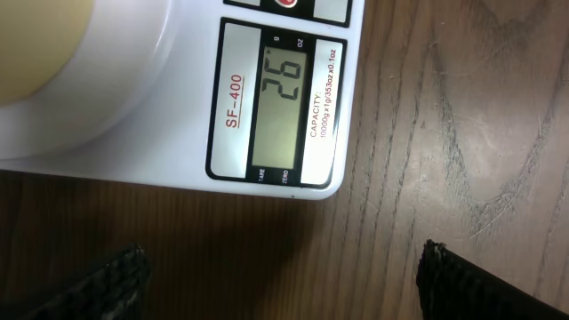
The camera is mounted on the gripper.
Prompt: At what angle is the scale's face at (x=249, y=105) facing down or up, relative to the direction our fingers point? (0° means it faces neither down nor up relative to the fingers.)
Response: 23° up

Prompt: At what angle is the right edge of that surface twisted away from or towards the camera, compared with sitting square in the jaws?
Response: 9° away

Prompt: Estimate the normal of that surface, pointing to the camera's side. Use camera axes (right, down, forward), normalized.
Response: (0.16, 0.06, -0.99)

